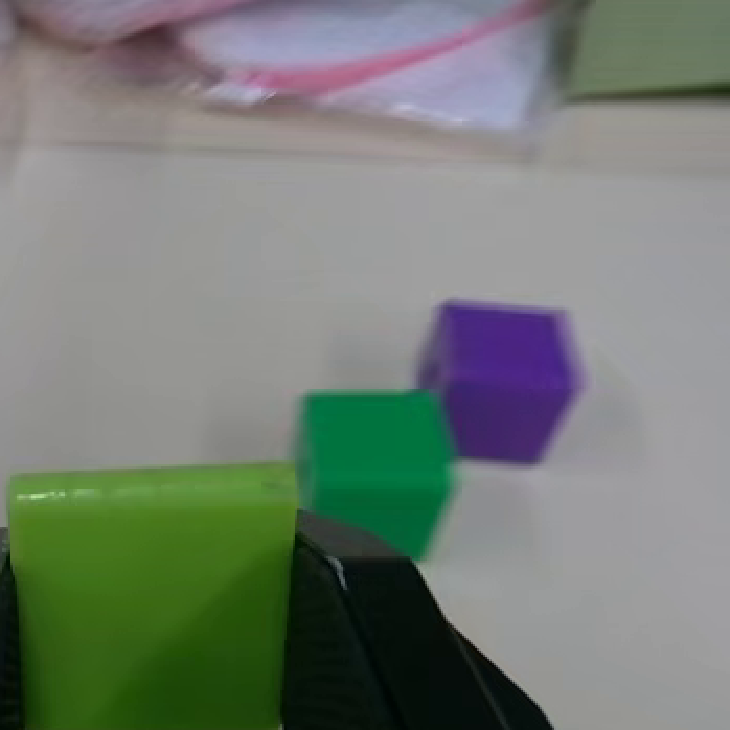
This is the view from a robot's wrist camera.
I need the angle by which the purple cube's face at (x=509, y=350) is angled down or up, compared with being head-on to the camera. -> Up by 50 degrees
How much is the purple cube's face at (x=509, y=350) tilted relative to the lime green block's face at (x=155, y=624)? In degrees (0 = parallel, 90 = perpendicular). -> 65 degrees
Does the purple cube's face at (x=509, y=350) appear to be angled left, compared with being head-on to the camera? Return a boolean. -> False
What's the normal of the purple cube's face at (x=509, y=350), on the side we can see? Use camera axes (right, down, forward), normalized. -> [0.18, -0.73, -0.66]
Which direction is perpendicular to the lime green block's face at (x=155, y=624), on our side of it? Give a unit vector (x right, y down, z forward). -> [0.27, 0.30, -0.91]
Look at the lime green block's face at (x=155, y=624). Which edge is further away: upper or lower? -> The lower edge
